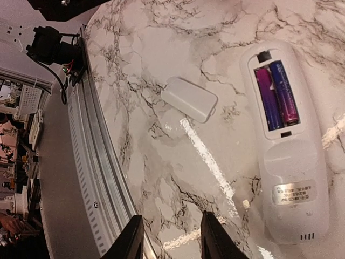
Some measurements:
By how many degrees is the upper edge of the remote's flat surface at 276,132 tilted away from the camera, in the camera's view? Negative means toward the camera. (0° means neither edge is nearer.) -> 10
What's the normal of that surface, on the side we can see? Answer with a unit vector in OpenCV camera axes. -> [-0.63, -0.19, -0.75]
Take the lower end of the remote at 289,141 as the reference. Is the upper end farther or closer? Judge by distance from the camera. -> farther
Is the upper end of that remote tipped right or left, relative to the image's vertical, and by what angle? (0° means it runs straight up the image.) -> left by 10 degrees
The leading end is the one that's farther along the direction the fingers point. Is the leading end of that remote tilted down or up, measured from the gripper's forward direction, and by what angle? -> up by 46 degrees
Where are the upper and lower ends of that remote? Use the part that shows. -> 261,42 and 295,244
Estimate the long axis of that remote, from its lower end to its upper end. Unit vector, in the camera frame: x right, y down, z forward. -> [-0.04, -0.96, 0.29]
